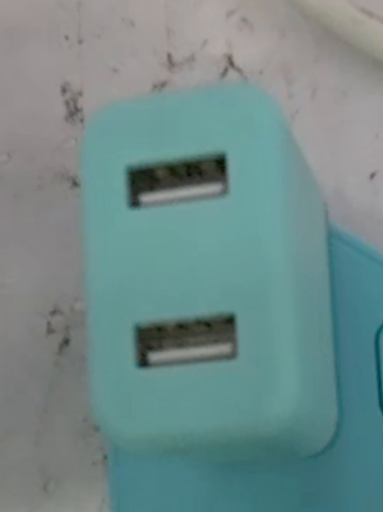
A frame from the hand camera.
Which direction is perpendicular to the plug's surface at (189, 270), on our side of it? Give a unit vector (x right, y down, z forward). [-0.28, -0.25, -0.93]
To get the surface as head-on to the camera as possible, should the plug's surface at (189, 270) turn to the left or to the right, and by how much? turn it 17 deg to the right
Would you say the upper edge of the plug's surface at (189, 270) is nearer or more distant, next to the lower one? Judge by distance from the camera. more distant
